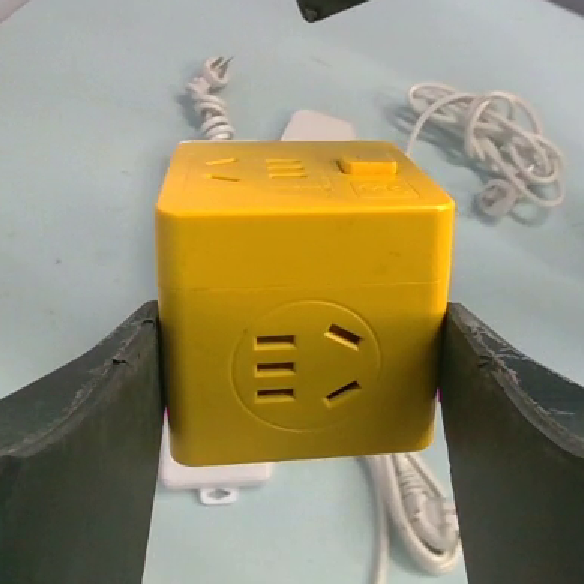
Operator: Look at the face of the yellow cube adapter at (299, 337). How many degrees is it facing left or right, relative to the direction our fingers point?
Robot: 9 degrees right
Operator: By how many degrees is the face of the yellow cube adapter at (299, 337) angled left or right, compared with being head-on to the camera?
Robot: 7 degrees right
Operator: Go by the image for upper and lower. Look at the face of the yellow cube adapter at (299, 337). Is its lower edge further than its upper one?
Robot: Yes
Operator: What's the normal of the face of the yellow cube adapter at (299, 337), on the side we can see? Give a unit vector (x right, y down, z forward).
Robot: x=0.09, y=0.40, z=-0.91
